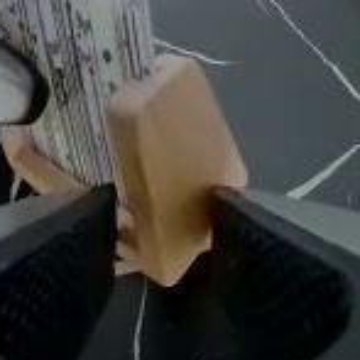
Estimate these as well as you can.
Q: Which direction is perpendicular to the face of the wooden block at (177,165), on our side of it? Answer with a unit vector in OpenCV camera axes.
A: (0.60, 0.38, -0.71)
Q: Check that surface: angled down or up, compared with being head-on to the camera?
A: down
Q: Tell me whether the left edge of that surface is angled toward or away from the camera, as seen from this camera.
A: toward
